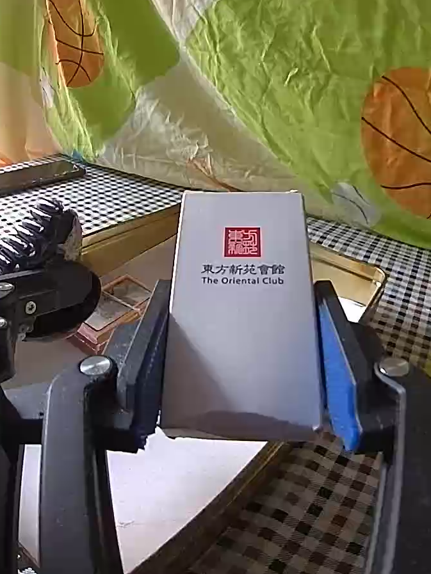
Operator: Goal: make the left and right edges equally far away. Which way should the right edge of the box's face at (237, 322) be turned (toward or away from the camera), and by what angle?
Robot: turn it 1° away from the camera
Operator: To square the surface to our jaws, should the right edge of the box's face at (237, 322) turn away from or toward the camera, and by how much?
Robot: 0°
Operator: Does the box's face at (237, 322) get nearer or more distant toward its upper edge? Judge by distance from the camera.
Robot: more distant
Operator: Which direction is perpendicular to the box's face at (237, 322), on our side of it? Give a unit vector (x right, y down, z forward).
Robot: (-0.06, -0.40, -0.91)
